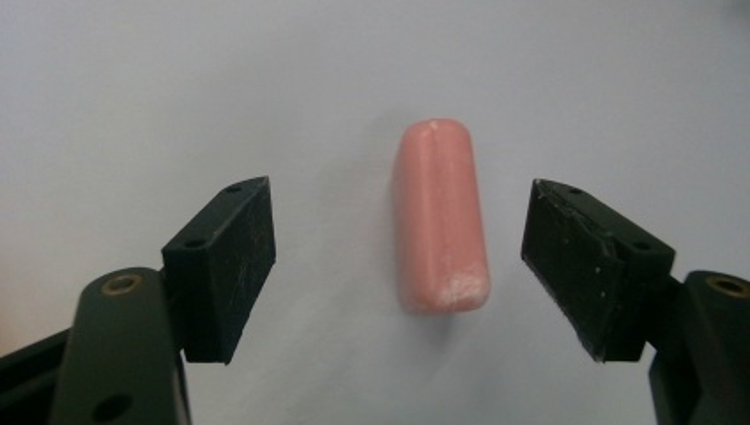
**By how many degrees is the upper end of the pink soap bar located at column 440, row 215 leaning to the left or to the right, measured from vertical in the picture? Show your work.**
Ends: upper column 432, row 119; lower column 449, row 311
Result: to the left by 5 degrees

